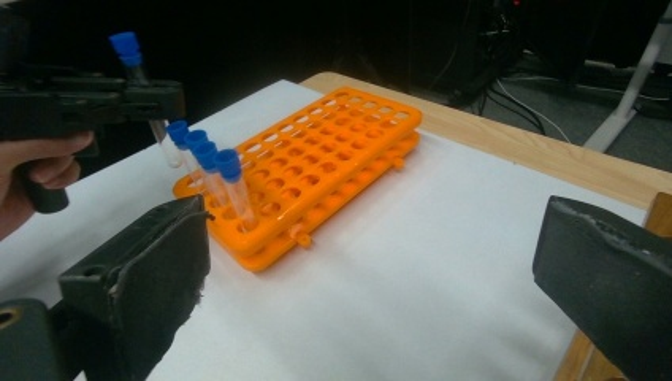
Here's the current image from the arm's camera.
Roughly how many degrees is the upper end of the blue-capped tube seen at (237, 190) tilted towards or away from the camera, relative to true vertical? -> 5° towards.
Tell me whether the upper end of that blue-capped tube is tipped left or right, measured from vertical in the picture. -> Left.
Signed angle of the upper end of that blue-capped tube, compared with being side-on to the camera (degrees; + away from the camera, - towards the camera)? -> -43
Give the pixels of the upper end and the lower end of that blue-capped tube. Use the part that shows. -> (222, 149) and (251, 229)
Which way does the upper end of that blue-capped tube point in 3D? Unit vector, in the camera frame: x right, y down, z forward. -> [-0.05, -0.70, -0.71]
